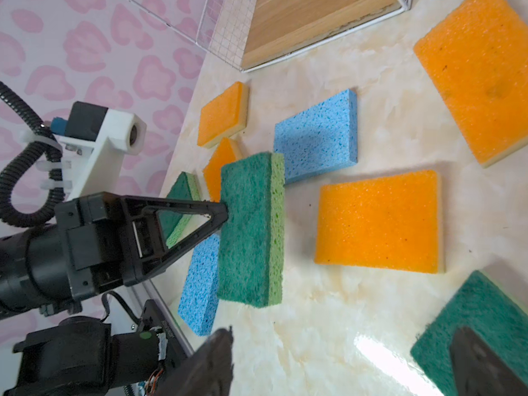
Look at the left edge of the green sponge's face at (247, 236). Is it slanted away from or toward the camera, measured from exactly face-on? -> Away
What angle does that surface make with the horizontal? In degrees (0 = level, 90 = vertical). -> 7°
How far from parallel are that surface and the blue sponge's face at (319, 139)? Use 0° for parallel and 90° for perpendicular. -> 7°
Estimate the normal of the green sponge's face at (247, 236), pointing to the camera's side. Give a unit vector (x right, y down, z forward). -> [-0.79, -0.08, -0.60]
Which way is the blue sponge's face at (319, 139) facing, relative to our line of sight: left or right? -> Left
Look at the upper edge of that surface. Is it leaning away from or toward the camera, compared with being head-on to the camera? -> Away
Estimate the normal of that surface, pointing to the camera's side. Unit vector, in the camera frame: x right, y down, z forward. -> [-0.80, -0.20, -0.57]
